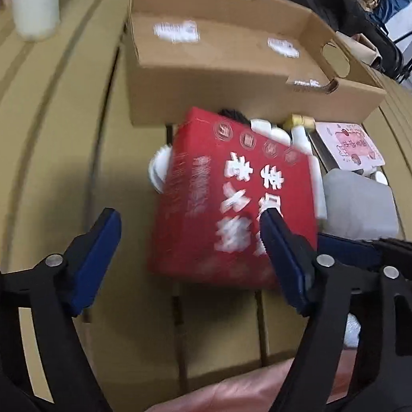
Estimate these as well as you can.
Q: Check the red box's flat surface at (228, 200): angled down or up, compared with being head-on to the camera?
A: up
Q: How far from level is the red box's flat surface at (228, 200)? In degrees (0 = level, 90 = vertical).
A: 11°
